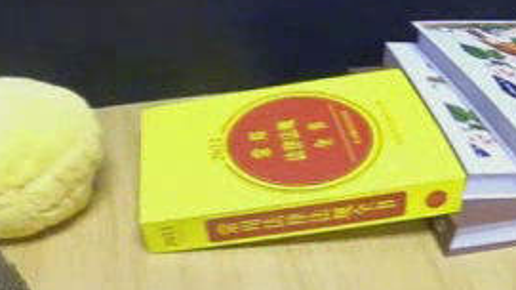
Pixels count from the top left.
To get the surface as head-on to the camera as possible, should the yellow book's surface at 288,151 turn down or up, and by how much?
Turn it down by 51°
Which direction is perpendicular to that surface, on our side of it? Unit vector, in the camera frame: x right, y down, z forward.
(-0.13, -0.78, -0.62)
